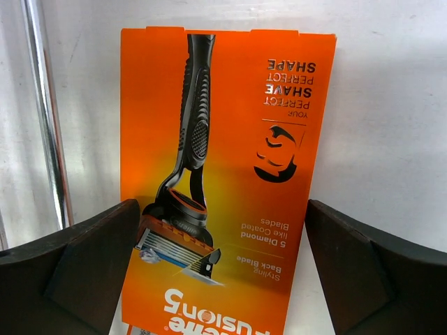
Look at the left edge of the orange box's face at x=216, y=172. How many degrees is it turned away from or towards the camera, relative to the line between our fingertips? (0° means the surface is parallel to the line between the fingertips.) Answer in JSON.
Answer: {"direction": "away", "degrees": 13}
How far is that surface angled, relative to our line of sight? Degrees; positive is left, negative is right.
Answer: 14
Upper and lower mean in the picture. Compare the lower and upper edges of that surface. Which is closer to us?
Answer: the upper edge
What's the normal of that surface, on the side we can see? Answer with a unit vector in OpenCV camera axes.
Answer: (-0.21, 0.20, -0.96)
